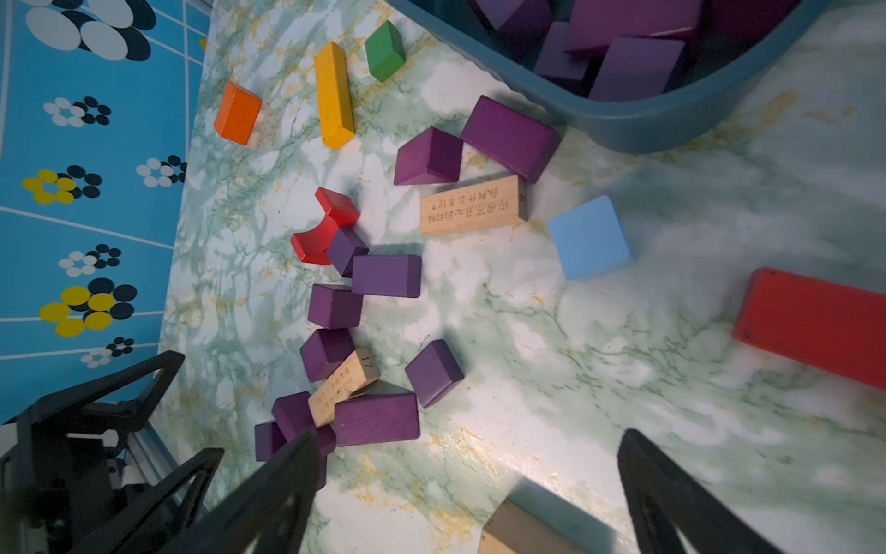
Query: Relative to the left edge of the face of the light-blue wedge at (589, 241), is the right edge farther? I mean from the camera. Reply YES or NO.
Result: NO
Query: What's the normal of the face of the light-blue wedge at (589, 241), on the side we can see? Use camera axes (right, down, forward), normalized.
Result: (-0.56, -0.04, -0.83)
